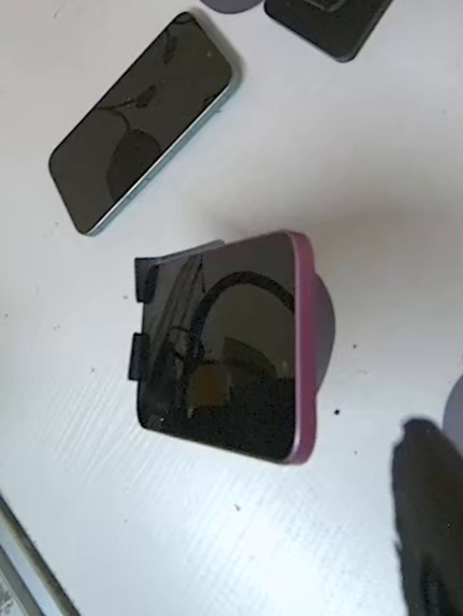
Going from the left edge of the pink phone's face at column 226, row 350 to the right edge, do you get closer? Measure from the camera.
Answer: yes
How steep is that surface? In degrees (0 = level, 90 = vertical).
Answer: 35 degrees
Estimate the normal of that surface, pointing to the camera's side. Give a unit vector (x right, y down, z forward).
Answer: [-0.88, -0.07, -0.46]
